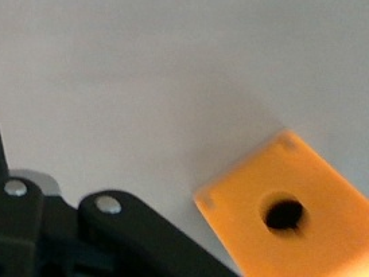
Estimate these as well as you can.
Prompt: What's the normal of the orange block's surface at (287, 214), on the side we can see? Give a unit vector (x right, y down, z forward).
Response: [-0.48, -0.51, -0.72]

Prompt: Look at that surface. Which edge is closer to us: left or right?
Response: right

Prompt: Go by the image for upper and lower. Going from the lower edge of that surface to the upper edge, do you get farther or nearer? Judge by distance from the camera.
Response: farther

